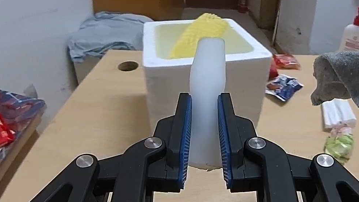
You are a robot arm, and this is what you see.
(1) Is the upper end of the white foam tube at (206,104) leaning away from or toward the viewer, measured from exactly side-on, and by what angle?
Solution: 27 degrees away from the viewer
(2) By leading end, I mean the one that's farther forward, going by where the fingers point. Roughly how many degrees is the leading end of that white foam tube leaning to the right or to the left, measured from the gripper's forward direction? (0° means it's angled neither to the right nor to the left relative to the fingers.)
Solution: 4 degrees to the right
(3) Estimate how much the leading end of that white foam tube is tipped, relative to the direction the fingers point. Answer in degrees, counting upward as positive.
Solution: 35
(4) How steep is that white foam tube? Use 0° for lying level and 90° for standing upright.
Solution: 27 degrees
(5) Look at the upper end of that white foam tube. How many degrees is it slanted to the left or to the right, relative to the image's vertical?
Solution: 3 degrees to the right
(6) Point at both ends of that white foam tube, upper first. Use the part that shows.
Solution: (209,38) and (202,169)
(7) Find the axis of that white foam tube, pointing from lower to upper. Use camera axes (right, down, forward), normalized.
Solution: [0.11, -0.90, 0.41]
